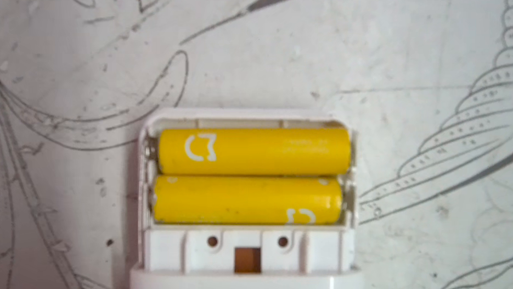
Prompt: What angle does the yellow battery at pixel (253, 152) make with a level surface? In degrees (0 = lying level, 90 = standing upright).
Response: 2°

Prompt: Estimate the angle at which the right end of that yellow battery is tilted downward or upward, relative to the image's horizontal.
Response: downward by 1°

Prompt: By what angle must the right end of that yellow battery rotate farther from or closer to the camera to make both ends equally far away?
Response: turn it closer to the camera by 3°

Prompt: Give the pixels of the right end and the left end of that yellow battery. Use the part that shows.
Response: (350, 153) and (157, 151)

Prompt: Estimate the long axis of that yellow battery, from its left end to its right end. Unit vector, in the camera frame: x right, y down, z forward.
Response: [1.00, 0.01, 0.05]

